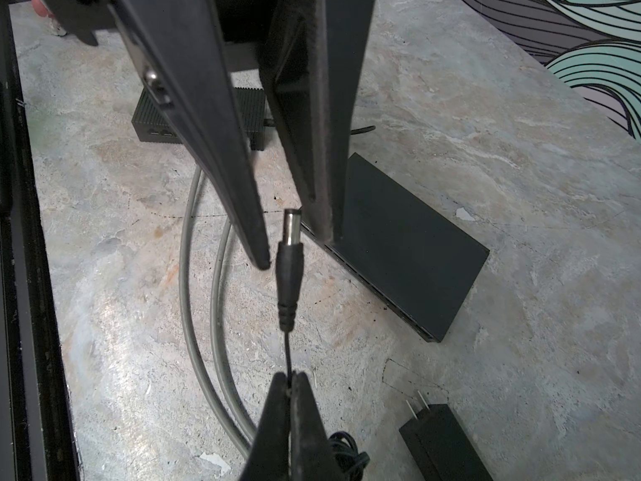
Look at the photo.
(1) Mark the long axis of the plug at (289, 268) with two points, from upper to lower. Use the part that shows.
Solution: (293, 208) and (285, 332)
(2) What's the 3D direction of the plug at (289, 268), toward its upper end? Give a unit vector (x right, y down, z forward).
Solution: [0.08, -0.99, -0.08]
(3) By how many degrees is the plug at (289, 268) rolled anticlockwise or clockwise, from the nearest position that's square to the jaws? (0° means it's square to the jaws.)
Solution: 5° clockwise
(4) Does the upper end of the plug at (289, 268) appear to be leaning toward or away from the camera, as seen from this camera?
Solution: toward
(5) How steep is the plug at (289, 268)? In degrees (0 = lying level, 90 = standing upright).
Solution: 30°
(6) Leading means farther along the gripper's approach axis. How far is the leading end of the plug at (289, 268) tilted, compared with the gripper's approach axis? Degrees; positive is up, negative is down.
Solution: 65
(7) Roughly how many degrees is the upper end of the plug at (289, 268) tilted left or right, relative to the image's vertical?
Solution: 4° right
